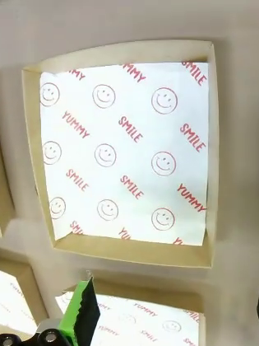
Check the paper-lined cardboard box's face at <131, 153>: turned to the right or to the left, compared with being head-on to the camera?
To the left
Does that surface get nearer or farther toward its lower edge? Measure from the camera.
Farther
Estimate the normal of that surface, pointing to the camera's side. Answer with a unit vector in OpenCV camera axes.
[-0.35, 0.31, -0.88]
